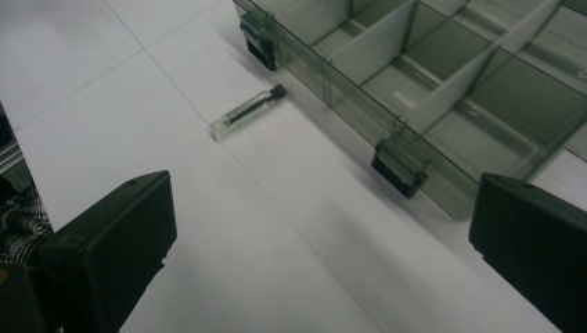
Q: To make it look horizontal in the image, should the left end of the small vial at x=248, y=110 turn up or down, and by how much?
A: turn it up by 32°
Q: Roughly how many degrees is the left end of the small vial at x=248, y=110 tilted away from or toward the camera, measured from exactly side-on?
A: toward by 2°
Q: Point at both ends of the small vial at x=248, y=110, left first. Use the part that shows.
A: x=212, y=133 and x=283, y=88
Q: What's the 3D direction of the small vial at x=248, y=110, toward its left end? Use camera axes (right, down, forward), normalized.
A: x=-0.84, y=0.54, z=-0.07
